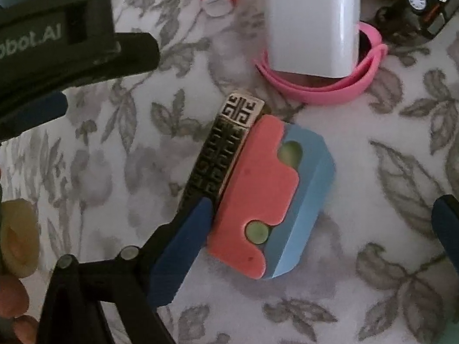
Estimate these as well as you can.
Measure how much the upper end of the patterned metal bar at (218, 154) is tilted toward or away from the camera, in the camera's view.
4° toward

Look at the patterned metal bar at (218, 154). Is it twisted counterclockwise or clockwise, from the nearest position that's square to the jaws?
clockwise

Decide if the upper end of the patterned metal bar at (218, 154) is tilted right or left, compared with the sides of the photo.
right

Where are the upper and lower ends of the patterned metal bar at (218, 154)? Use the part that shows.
(250, 93) and (189, 215)

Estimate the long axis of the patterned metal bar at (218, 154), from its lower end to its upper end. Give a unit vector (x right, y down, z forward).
(0.45, -0.89, -0.10)

